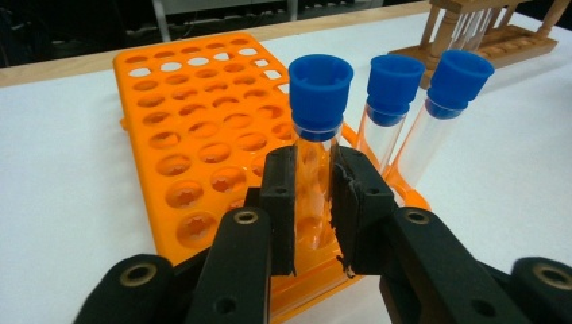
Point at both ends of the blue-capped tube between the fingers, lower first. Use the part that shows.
(x=310, y=248) and (x=321, y=54)
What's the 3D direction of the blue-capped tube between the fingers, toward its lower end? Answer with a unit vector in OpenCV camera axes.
[0.02, 0.80, 0.60]
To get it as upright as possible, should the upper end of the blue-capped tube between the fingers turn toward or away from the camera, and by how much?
turn it 7 degrees toward the camera
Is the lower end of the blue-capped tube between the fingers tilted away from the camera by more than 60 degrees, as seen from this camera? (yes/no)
no
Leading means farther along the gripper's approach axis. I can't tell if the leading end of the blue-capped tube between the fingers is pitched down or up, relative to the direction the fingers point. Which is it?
down
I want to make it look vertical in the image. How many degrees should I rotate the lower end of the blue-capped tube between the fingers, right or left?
turn it 3 degrees right
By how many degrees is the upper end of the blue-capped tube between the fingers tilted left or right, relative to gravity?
4 degrees left
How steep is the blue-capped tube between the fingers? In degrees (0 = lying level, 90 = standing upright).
81 degrees
